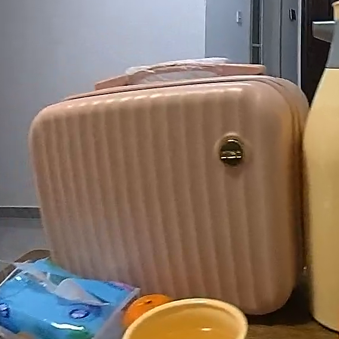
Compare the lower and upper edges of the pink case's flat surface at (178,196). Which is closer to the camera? upper
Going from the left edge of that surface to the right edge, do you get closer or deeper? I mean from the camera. closer
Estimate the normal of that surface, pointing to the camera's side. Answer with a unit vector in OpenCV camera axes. [-0.44, 0.24, -0.87]
